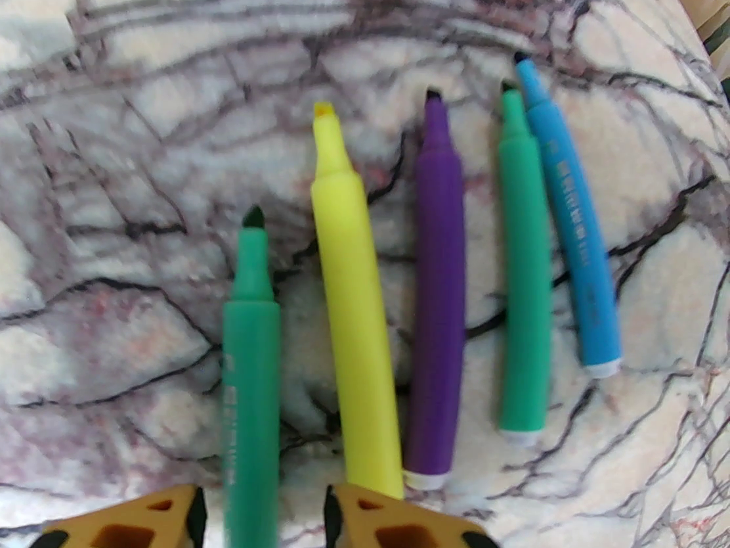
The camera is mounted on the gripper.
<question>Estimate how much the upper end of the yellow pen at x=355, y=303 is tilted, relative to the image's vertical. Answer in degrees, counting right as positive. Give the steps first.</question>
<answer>Ends: upper x=321, y=102; lower x=376, y=501
Result: -8</answer>
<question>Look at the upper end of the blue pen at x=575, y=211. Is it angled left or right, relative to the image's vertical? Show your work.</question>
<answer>Ends: upper x=517, y=52; lower x=602, y=378
Result: Left.</answer>
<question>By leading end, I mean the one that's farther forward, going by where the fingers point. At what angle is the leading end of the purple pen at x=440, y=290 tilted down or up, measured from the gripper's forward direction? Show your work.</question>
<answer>Ends: upper x=430, y=88; lower x=423, y=489
Axis, lower to upper (right, down, forward): [0.03, -0.98, 0.17]
Fingers: [-0.19, -0.50, 0.84]
Result: Up by 51 degrees.</answer>
